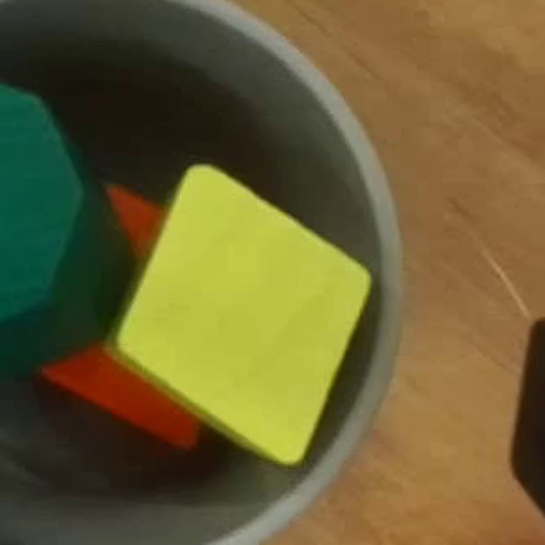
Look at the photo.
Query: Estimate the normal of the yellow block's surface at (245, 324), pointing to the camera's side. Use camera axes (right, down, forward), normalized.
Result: x=0.13, y=-0.05, z=-0.99
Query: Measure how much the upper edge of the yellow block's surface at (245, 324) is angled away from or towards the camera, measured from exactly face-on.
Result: 1 deg away from the camera
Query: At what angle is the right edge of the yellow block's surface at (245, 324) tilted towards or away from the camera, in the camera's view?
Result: 7 deg away from the camera
